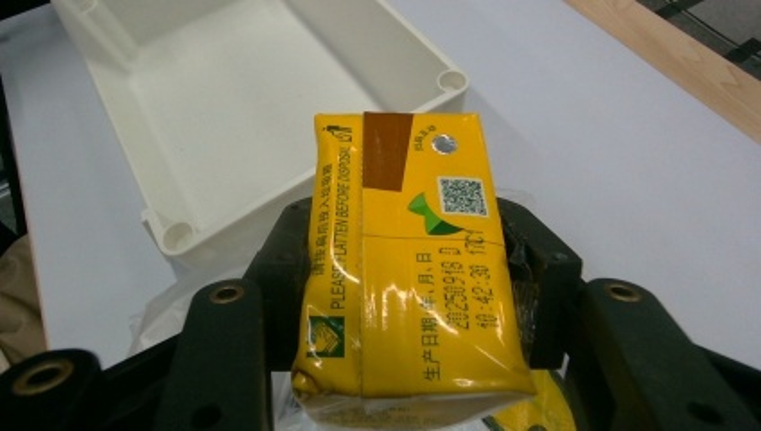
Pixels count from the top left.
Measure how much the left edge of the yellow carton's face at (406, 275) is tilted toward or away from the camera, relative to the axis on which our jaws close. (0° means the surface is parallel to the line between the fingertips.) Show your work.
Normal (right, down, forward): (0.01, -0.47, -0.88)
Line between the fingertips: (1.00, 0.01, 0.01)
Result: 0 deg.
